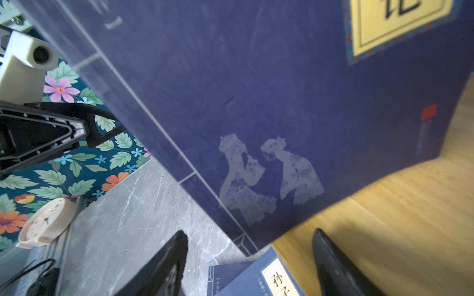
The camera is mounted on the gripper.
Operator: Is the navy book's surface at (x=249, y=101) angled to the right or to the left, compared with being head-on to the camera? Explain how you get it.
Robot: Normal (right, down, forward): [0.14, 0.44, -0.89]
Result: right
